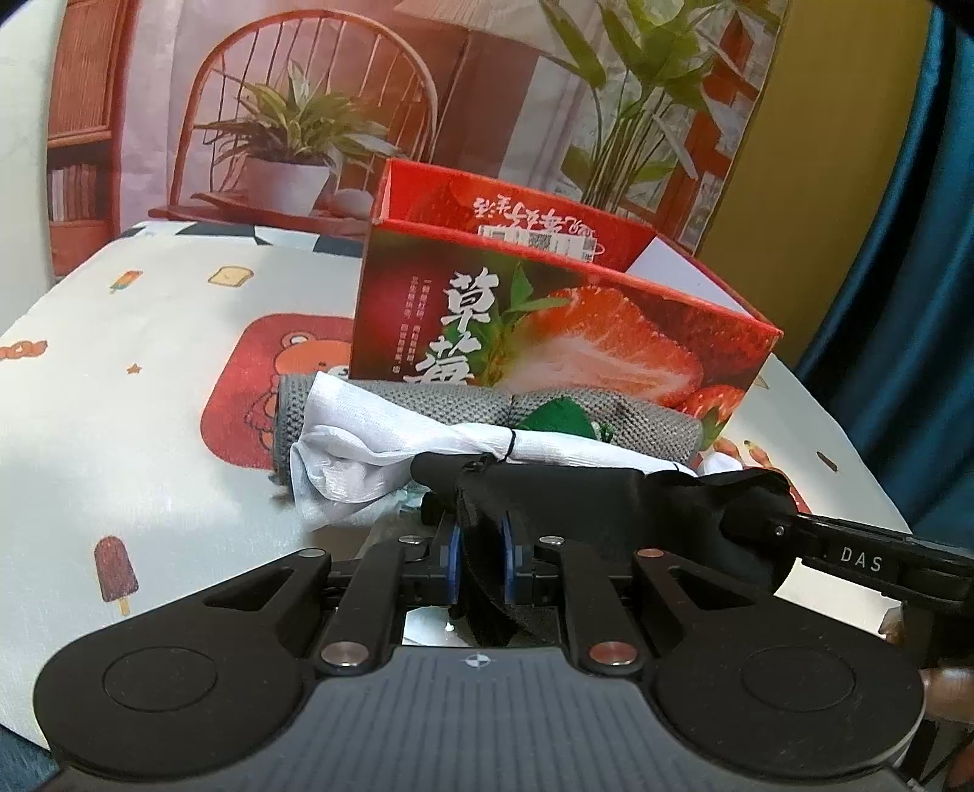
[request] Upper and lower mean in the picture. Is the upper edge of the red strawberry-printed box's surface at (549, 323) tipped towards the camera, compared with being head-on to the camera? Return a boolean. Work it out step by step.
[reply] Normal (right, down, forward): [0.14, 0.61, -0.78]
Result: True
